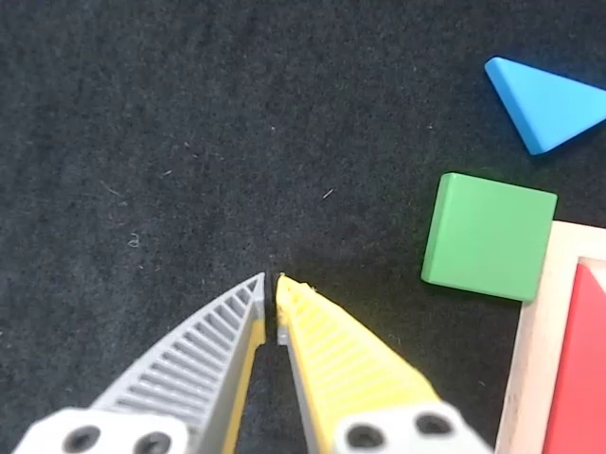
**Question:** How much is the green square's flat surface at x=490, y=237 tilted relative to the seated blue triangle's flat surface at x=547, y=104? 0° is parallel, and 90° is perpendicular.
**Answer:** 1°.

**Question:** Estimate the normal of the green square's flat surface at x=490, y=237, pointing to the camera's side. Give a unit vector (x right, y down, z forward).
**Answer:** [0.04, 0.03, -1.00]

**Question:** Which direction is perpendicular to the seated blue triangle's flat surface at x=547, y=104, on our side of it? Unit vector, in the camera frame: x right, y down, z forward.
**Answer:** [0.03, 0.00, -1.00]

